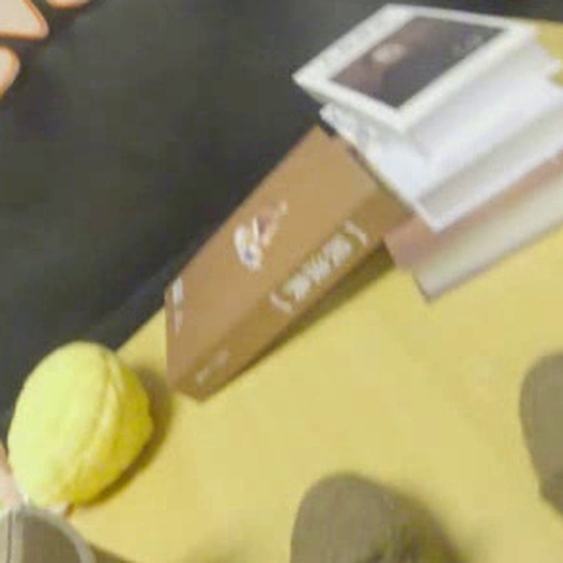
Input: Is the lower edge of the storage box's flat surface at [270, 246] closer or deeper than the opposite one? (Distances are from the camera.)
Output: closer
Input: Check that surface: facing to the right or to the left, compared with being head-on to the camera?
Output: left
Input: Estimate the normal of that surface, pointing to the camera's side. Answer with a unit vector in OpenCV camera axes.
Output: x=-0.75, y=-0.50, z=-0.43
